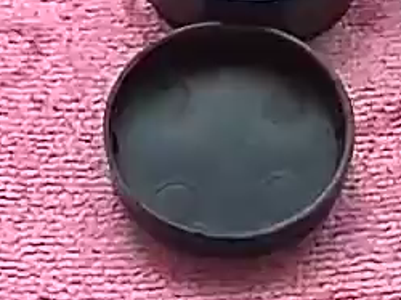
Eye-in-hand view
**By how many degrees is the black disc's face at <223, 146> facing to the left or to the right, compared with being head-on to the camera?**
To the left by 2°.

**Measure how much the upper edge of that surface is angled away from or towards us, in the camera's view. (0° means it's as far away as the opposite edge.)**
Away from us by 31°.

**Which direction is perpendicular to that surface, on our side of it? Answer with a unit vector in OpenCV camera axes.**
x=-0.05, y=-0.51, z=-0.86

